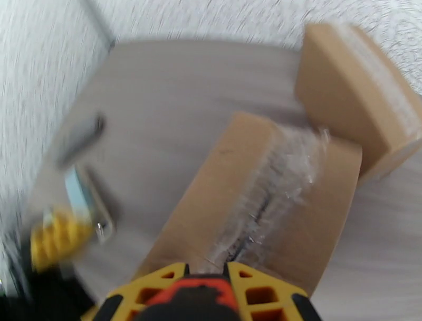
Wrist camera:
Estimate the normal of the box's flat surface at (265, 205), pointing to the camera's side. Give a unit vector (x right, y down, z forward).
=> x=-0.27, y=-0.46, z=-0.85
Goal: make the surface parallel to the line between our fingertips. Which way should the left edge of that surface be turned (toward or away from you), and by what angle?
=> turn it toward me by 16°
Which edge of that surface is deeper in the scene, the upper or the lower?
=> upper
